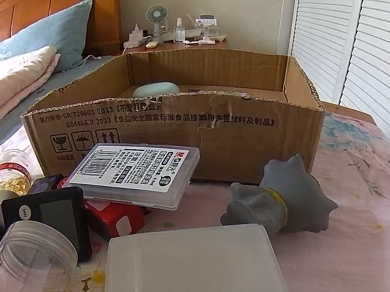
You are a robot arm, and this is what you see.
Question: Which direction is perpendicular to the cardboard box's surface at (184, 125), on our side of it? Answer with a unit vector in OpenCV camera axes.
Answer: x=-0.16, y=0.48, z=-0.86

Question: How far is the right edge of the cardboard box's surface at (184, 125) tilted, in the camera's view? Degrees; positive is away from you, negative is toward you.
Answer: -12

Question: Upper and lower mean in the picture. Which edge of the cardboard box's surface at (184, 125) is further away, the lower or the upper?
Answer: Lower

